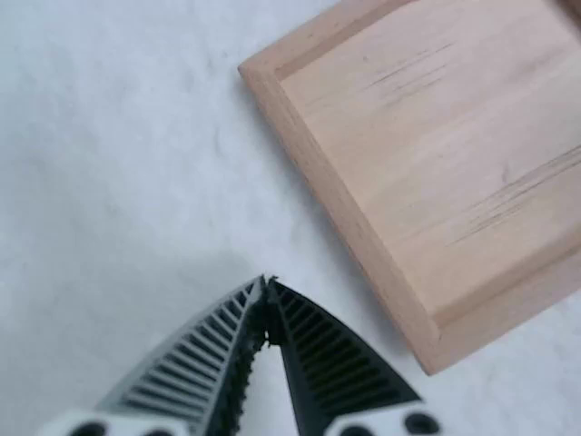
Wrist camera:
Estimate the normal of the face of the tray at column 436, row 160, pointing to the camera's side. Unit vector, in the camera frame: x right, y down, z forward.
(-0.06, -0.15, -0.99)
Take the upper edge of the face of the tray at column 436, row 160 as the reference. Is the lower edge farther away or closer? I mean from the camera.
Closer
